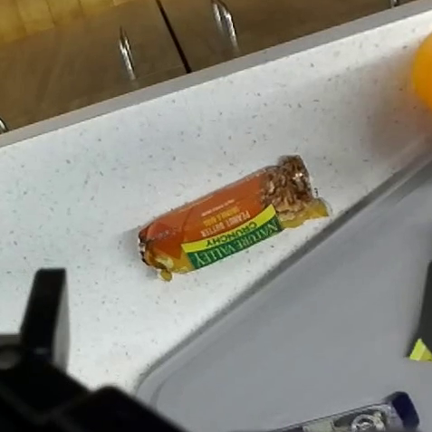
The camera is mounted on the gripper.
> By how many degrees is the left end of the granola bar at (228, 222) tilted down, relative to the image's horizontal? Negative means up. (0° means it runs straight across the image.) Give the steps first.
Ends: left (142, 260); right (317, 183)
Result: 24
